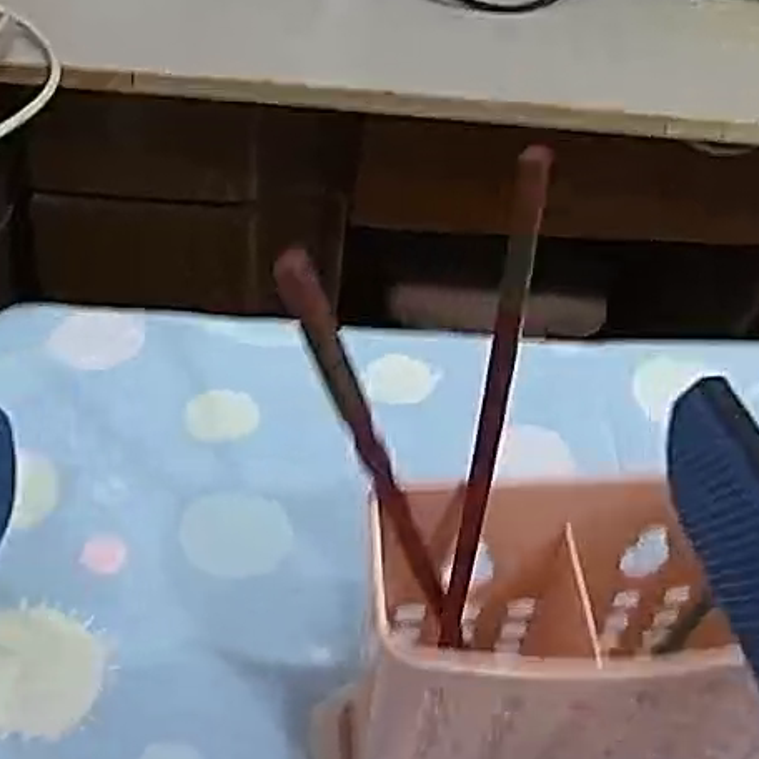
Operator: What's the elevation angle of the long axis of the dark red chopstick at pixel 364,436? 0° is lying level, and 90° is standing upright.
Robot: 67°
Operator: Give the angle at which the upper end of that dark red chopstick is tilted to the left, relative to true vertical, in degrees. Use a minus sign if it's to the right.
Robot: 23
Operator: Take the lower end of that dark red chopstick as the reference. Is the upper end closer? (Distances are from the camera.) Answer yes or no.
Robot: Yes
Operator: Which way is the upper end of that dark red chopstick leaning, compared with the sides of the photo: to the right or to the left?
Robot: Left
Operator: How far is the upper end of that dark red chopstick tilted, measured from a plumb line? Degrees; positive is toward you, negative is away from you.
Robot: -5
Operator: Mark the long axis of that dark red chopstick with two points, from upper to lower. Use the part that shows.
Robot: 286,250 and 443,621
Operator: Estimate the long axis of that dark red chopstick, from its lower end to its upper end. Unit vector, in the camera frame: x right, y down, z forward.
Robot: x=-0.29, y=-0.75, z=-0.60
